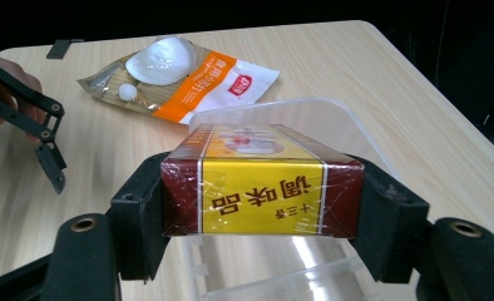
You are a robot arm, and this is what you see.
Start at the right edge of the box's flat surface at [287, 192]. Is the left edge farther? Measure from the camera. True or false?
False
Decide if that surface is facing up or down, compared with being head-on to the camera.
Down
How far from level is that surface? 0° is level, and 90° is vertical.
50 deg
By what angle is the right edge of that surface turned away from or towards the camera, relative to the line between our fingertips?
Away from the camera by 2 deg
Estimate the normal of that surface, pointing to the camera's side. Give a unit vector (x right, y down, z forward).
x=0.10, y=0.23, z=-0.97
